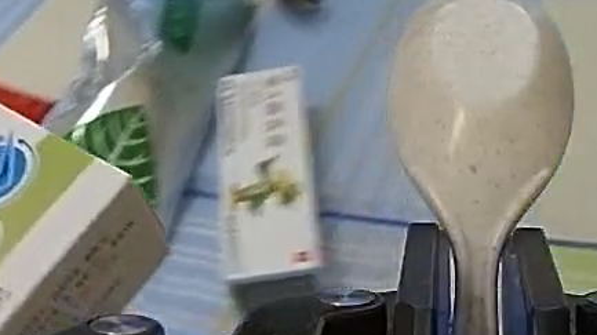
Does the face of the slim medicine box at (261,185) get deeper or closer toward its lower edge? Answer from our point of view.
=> Closer.
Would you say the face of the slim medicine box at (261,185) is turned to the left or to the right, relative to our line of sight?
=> To the left.
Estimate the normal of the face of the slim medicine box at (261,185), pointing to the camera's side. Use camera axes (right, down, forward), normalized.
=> x=-0.20, y=-0.68, z=-0.70
